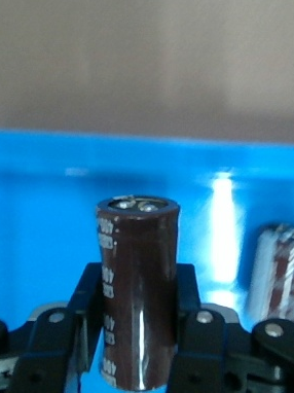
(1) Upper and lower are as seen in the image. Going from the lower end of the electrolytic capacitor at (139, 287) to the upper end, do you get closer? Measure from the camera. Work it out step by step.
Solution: Ends: upper (135, 195); lower (144, 392)
Axis, lower to upper (right, down, forward): (-0.04, -0.97, -0.24)
Result: Yes
